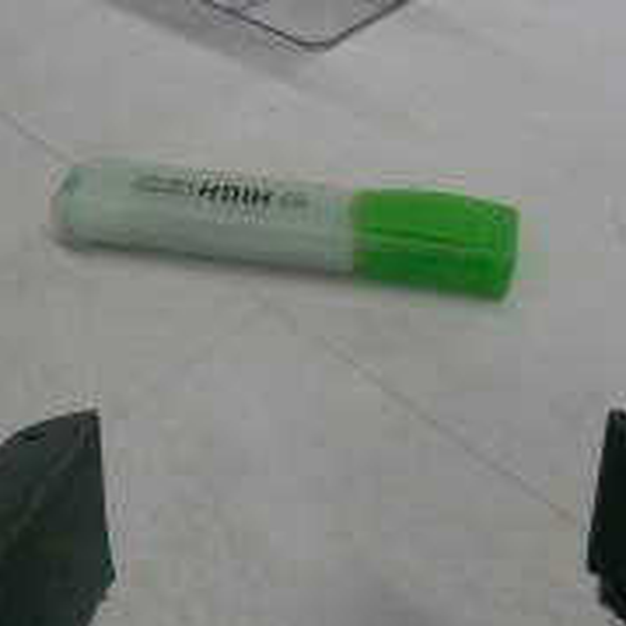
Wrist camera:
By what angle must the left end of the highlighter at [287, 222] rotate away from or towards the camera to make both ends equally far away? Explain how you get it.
Ends: left [54, 189]; right [516, 254]
Axis, right to left (right, down, forward): (-0.98, -0.16, 0.15)
Result: Turn it towards the camera by 13°.

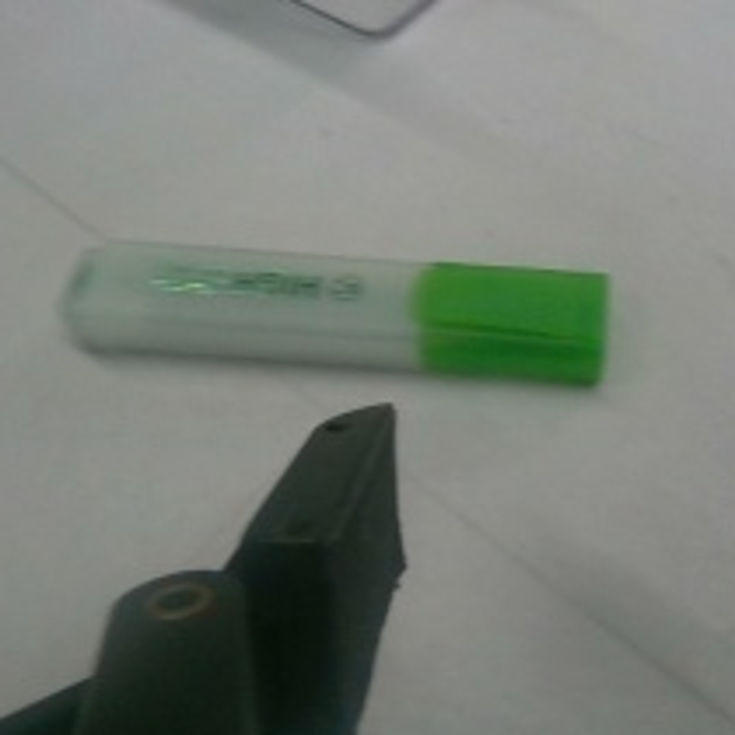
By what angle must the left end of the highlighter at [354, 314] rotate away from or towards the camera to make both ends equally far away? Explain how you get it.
Ends: left [64, 292]; right [607, 333]
Axis, right to left (right, down, forward): (-0.96, -0.07, 0.26)
Result: Turn it towards the camera by 18°.

